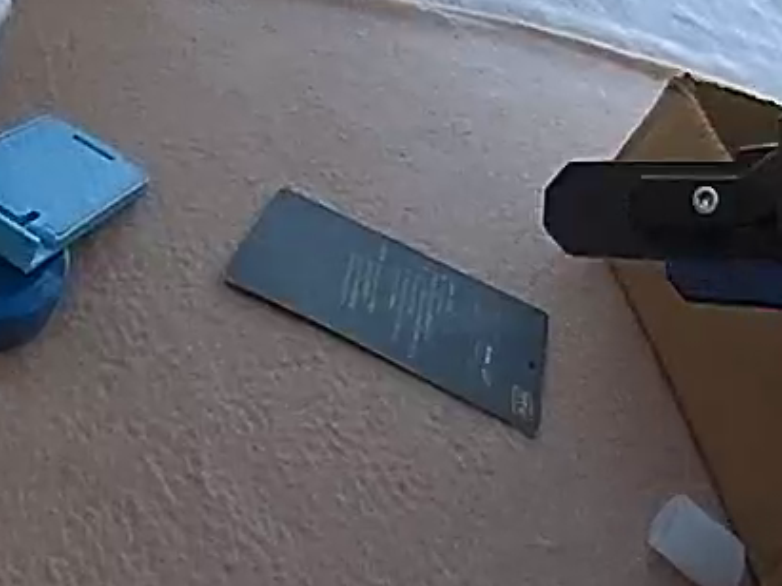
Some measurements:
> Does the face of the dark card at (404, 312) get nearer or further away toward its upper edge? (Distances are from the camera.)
further away
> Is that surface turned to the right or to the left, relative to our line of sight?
right
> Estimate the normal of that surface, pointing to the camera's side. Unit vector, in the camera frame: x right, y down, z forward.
(0.45, -0.64, -0.62)
